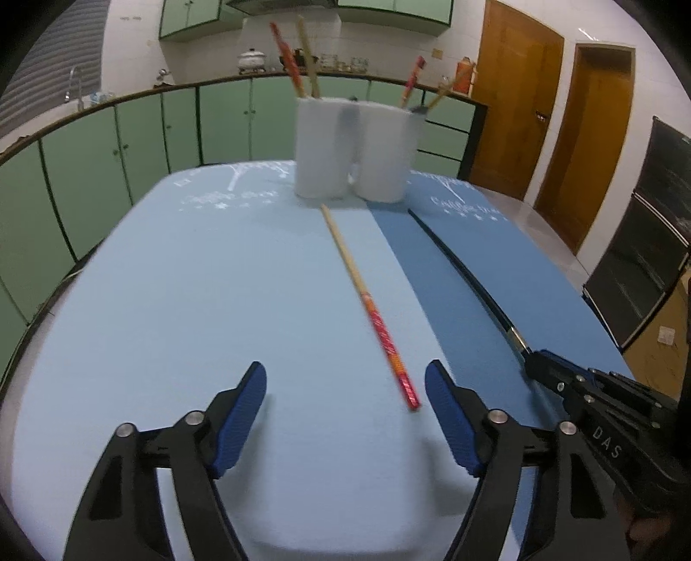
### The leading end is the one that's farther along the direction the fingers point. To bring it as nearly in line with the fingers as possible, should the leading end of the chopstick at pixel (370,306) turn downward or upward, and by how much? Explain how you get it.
Ends: upper (321,204); lower (416,409)
Axis, lower to upper (right, down, forward): x=-0.27, y=-0.65, z=0.71
Fingers: x=-0.01, y=-0.22, z=0.98
Result: turn it downward by 29°

